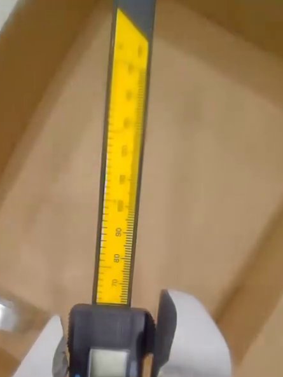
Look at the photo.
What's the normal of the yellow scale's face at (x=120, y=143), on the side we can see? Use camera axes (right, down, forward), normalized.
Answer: [0.15, -0.24, -0.96]
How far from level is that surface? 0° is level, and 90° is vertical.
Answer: 8°
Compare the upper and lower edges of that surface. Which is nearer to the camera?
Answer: the lower edge
